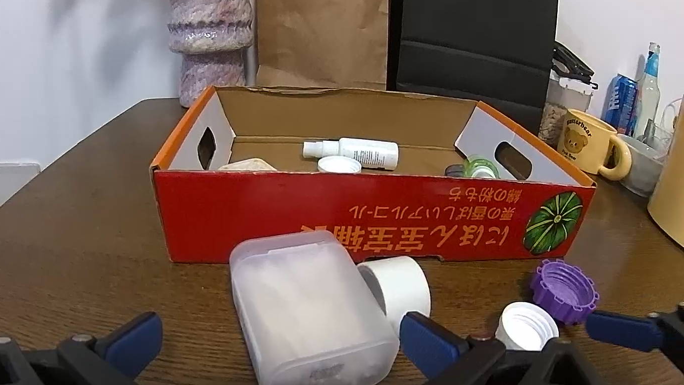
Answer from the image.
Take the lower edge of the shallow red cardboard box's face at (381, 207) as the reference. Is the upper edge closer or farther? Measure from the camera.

Closer

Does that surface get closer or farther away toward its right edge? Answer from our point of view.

Farther away

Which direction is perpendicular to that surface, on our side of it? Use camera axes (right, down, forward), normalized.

x=0.15, y=0.53, z=-0.83

